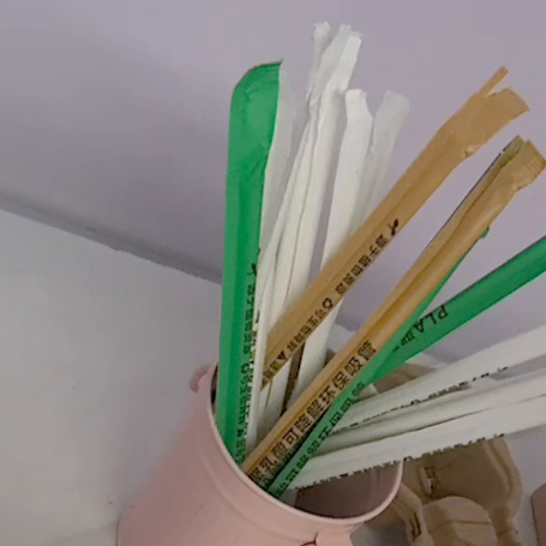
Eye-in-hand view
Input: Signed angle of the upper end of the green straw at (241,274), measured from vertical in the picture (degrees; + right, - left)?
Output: 4
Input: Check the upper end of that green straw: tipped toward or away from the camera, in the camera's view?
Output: toward the camera
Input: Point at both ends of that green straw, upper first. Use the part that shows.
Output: (255,61) and (229,457)
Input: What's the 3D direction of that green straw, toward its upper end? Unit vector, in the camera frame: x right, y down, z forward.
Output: (0.08, -0.86, -0.50)
